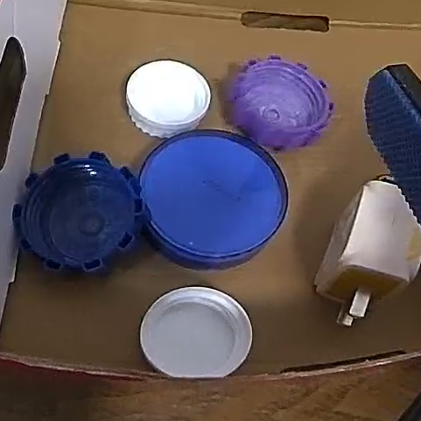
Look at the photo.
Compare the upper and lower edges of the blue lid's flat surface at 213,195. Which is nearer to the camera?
the lower edge
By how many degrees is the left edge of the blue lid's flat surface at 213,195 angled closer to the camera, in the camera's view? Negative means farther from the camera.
13
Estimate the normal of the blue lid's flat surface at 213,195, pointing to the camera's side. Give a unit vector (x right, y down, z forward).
x=0.20, y=-0.42, z=-0.89
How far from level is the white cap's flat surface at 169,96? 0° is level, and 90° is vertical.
2 deg
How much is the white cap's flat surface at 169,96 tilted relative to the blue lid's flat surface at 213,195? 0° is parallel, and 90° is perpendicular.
1 deg
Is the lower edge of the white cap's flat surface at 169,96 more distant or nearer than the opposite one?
nearer
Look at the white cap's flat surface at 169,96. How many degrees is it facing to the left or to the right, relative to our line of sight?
to the right by 9 deg
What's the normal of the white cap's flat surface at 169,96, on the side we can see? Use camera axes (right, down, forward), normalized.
x=0.19, y=-0.40, z=-0.90
